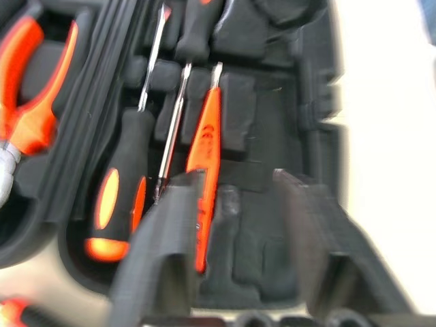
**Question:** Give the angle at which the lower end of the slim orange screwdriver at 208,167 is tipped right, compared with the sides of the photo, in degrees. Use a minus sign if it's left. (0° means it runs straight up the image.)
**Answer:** -3

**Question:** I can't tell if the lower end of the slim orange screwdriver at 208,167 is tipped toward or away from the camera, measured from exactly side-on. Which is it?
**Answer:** toward

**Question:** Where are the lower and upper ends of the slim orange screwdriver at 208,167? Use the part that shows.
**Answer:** 203,272 and 213,62

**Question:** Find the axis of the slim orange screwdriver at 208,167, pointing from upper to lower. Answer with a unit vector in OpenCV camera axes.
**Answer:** [-0.03, 0.94, -0.33]

